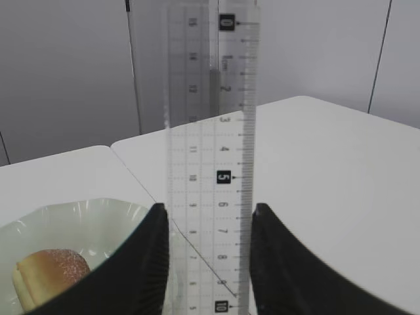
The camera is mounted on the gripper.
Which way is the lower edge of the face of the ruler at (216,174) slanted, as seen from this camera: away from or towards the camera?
Away.
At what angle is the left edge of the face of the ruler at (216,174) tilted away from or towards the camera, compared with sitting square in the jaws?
0 degrees.
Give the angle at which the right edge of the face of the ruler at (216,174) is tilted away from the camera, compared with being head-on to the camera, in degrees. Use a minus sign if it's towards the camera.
2
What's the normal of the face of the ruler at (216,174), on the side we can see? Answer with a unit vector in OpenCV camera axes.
[0.02, 0.22, -0.97]
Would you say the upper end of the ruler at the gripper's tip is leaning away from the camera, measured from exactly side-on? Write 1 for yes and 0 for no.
0
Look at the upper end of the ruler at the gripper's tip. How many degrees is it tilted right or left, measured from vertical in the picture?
Right by 1 degree.
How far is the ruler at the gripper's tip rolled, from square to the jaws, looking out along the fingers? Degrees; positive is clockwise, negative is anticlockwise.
1
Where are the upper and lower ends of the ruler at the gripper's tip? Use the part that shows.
(213,0) and (209,314)
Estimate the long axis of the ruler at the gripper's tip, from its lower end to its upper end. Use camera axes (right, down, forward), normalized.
[0.01, -0.98, -0.22]
